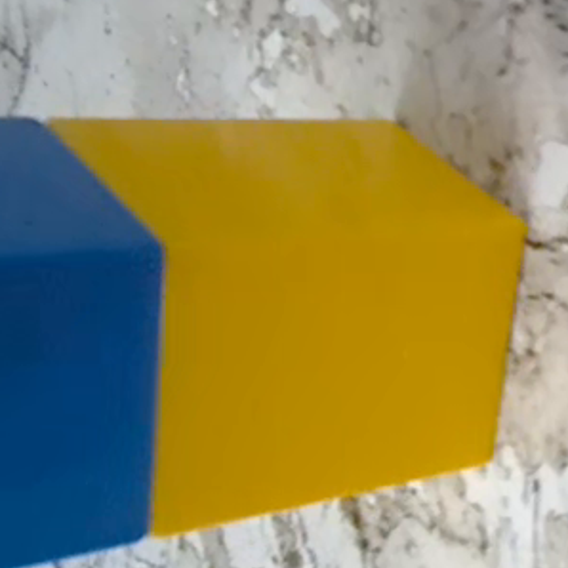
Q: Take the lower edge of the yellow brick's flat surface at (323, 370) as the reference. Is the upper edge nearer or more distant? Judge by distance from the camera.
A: Nearer
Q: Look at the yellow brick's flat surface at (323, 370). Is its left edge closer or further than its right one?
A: Closer
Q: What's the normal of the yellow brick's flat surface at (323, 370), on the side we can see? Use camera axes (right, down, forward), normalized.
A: (0.39, 0.39, -0.83)
